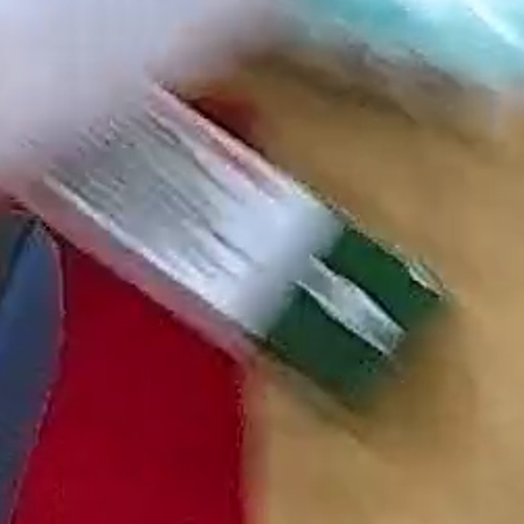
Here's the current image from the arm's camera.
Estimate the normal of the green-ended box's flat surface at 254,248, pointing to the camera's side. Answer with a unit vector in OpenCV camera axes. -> (0.12, -0.31, -0.94)
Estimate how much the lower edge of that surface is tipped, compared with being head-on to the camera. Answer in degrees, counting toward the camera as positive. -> 19
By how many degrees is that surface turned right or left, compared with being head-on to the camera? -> 7 degrees right
